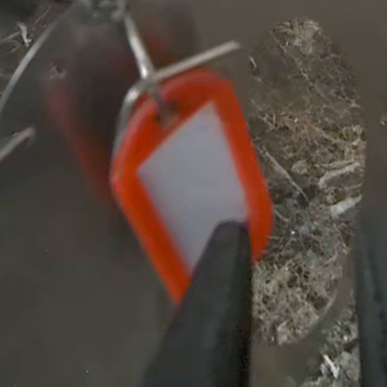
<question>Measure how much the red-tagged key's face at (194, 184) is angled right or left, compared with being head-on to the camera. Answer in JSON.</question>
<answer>{"direction": "right", "degrees": 12}</answer>
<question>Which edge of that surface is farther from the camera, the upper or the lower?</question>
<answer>the lower edge</answer>
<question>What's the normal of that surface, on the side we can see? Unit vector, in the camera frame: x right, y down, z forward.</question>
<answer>(0.19, 0.46, -0.87)</answer>
